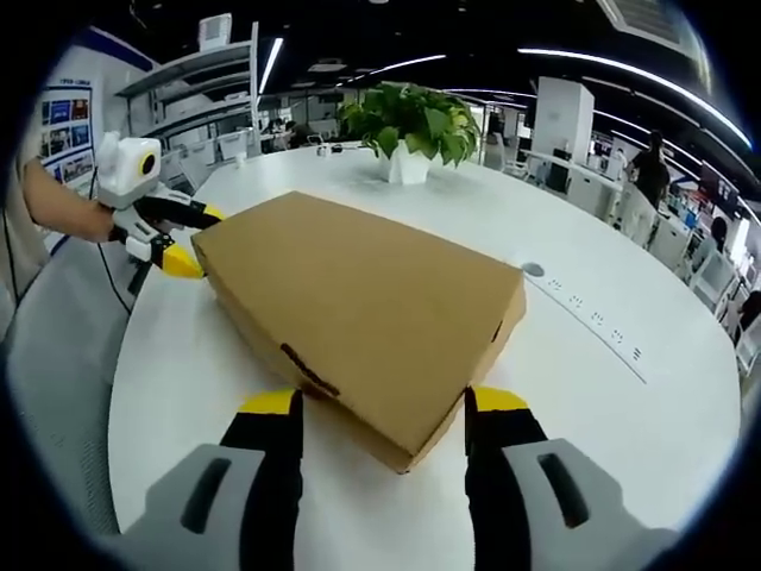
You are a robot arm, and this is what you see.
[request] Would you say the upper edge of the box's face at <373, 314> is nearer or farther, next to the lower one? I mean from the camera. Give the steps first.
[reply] Normal (right, down, forward): x=-0.02, y=-0.76, z=-0.65
Result: Farther.
